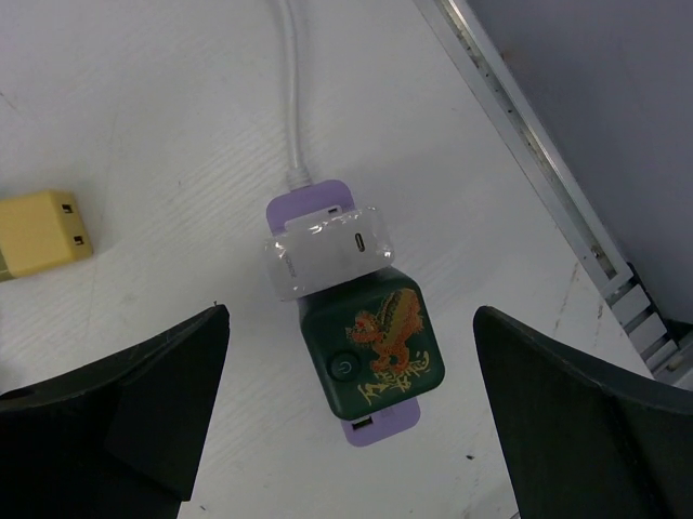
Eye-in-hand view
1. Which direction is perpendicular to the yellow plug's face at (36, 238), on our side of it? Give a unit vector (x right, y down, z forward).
[0.21, 0.12, -0.97]
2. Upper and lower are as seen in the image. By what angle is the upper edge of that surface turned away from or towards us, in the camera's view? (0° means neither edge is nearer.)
5 degrees towards us
